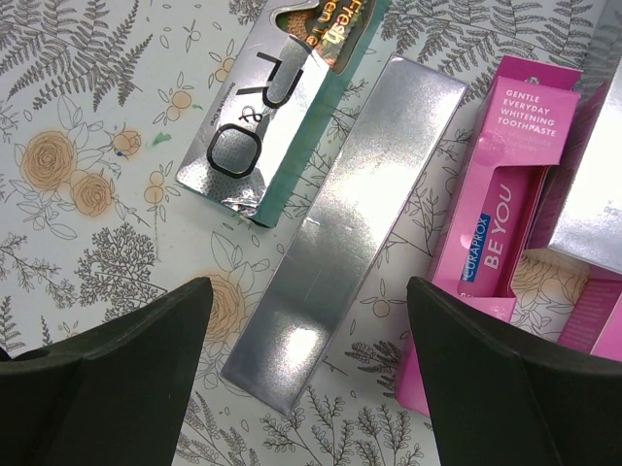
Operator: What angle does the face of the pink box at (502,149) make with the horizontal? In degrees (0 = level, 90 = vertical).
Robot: 1 deg
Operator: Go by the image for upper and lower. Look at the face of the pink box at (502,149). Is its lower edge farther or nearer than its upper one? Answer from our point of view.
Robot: nearer
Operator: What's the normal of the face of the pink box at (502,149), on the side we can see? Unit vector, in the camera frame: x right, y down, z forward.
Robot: (-0.17, -0.08, -0.98)
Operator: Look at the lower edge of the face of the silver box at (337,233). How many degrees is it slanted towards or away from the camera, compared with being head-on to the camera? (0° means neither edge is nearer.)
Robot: 4 deg towards
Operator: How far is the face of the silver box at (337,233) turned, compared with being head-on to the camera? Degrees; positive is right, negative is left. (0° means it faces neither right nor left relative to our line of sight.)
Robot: -5
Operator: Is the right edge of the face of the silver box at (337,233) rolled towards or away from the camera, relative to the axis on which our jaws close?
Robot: towards
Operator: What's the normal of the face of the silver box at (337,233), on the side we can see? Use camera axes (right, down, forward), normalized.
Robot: (-0.15, -0.08, -0.99)
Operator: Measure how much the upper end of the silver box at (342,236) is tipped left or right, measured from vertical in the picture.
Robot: 29 deg right
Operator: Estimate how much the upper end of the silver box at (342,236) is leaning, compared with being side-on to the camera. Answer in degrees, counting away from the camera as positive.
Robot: 2
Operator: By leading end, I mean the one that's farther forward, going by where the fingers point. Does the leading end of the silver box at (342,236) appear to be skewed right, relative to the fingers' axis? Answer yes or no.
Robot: yes
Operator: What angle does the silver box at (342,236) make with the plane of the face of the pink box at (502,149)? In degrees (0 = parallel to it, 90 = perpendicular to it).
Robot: 0 deg
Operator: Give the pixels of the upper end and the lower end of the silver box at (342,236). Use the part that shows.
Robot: (433,68) and (254,397)
